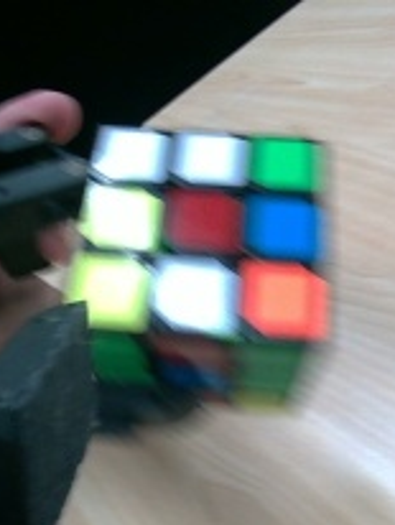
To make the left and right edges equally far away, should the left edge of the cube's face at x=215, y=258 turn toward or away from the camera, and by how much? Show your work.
Normal (right, down, forward): (-0.15, -0.50, -0.85)
Result: turn it toward the camera by 8°

